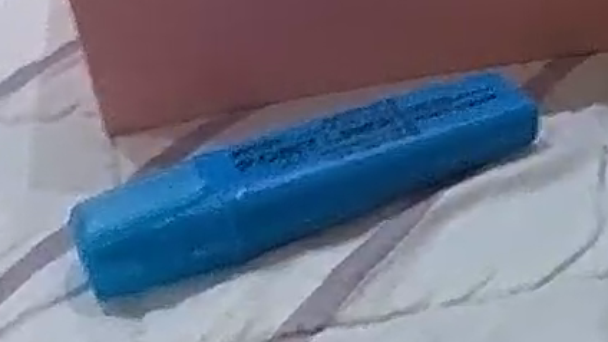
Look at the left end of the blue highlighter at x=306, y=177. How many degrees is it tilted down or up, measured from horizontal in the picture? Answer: Down by 20°
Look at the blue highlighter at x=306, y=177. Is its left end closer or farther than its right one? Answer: Closer
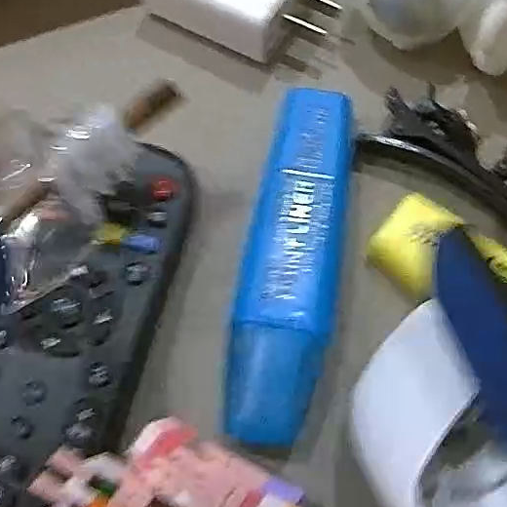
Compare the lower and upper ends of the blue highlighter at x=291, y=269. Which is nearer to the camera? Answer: Lower
